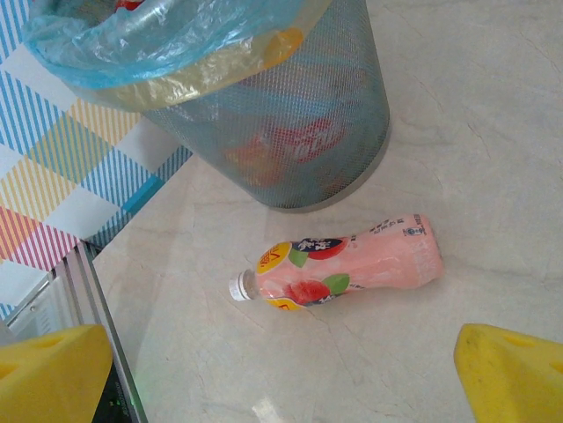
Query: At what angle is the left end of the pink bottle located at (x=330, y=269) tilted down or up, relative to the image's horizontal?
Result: down by 13°
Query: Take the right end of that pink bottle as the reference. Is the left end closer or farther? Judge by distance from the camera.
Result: farther
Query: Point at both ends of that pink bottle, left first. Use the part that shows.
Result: (x=230, y=292) and (x=437, y=246)
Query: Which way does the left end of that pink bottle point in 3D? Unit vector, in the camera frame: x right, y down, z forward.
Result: x=-0.91, y=0.27, z=0.31
